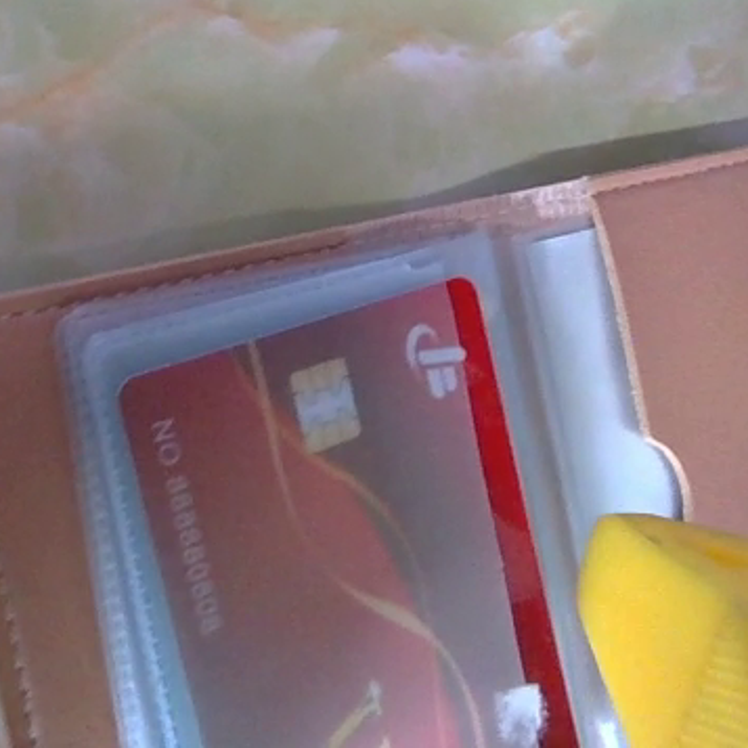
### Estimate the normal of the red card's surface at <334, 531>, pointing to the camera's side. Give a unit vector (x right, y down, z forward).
[0.55, 0.07, -0.83]

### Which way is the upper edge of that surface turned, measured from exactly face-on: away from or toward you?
toward me

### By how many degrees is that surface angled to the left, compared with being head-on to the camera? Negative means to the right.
-31

